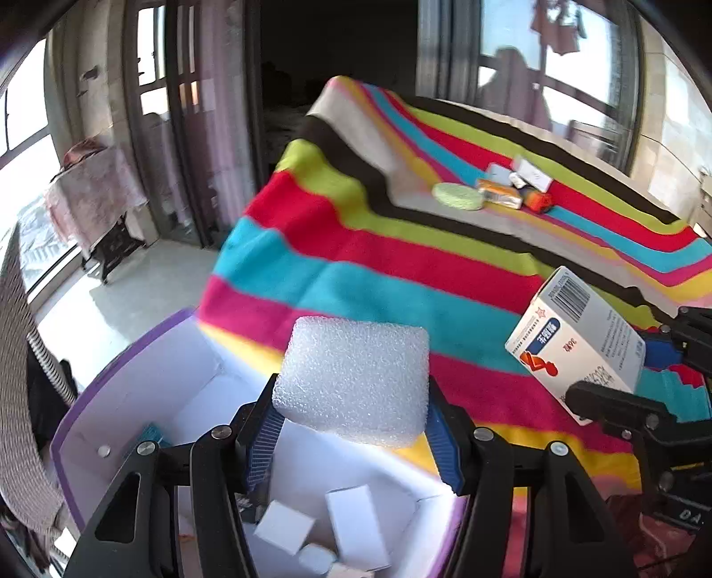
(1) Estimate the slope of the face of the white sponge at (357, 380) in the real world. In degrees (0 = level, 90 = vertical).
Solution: 8°
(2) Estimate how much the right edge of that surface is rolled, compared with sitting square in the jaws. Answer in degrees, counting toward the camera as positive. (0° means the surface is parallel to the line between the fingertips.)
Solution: 3
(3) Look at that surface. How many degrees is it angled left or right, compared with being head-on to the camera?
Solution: 2° left
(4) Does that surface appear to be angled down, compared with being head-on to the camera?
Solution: No
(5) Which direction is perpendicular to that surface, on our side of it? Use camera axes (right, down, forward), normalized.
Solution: [-0.03, -0.67, -0.74]
